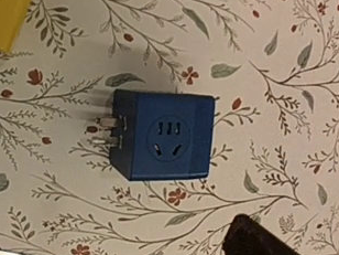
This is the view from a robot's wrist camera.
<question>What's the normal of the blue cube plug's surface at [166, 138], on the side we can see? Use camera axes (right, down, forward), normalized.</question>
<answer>x=0.39, y=0.12, z=-0.91</answer>
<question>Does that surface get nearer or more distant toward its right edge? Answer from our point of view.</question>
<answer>more distant</answer>
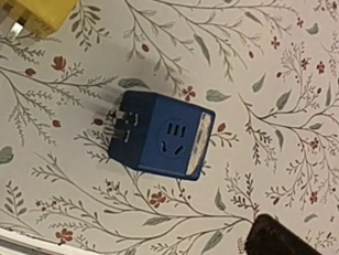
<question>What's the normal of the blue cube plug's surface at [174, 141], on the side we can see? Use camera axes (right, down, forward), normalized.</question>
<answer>x=0.52, y=0.10, z=-0.85</answer>
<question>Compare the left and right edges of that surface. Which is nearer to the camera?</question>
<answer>the left edge</answer>
